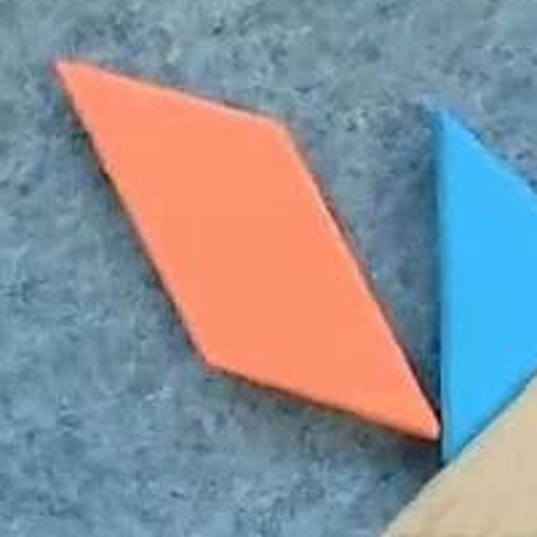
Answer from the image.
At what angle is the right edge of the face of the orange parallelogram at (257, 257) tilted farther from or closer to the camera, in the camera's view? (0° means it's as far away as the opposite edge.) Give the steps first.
Normal (right, down, forward): [-0.11, -0.11, -0.99]
Result: Closer to the camera by 7 degrees.
